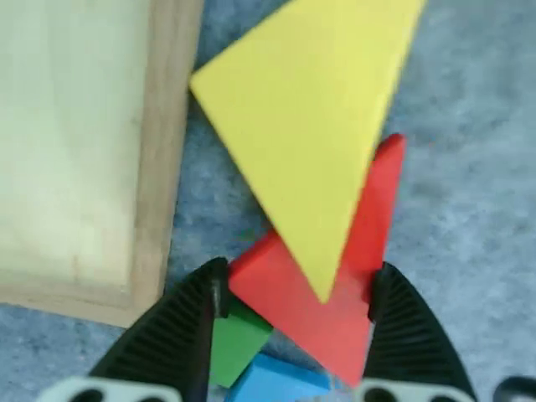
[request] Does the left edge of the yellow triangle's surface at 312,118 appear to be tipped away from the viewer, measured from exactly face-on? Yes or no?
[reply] yes
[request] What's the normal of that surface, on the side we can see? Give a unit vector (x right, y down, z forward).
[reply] (-0.26, 0.24, -0.94)
